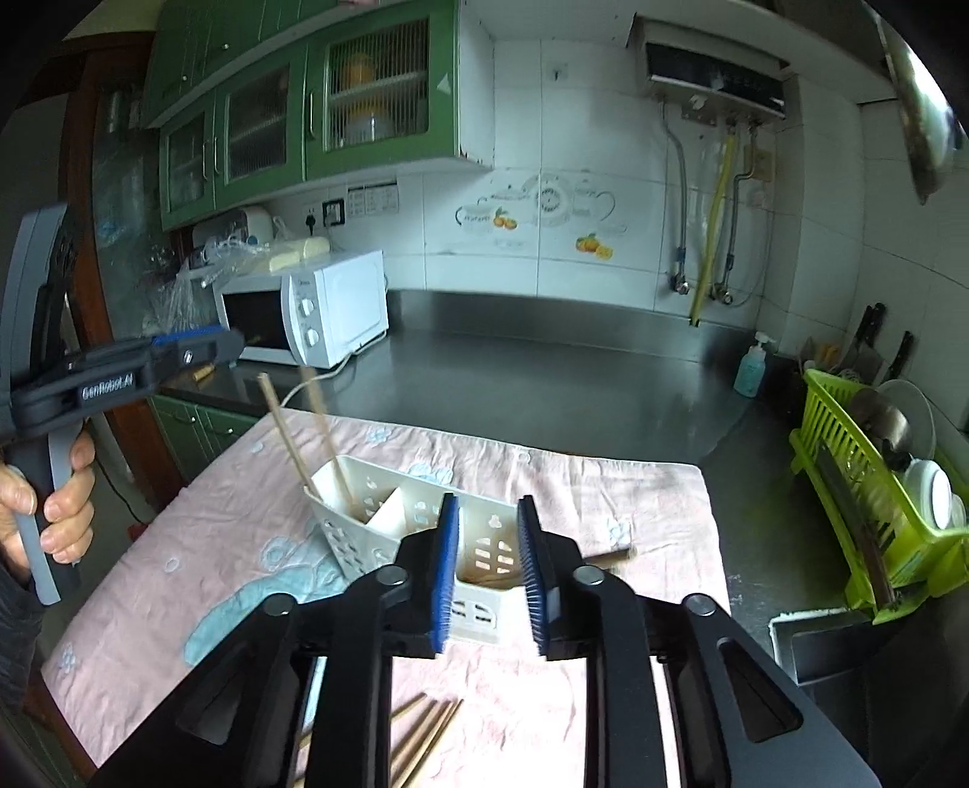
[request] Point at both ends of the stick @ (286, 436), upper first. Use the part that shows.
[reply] (260, 373) and (316, 498)
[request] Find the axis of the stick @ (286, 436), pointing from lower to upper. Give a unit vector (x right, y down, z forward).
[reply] x=-0.13, y=-0.87, z=-0.47
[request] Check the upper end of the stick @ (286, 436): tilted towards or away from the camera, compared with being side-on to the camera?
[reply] towards
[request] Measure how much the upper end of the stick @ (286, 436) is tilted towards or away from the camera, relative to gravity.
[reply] 4 deg away
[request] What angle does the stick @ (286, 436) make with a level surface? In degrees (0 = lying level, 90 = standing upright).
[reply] 82 deg
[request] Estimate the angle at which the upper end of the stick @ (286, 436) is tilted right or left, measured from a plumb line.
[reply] 7 deg left
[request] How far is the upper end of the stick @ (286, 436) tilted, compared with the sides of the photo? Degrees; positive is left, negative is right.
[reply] 24
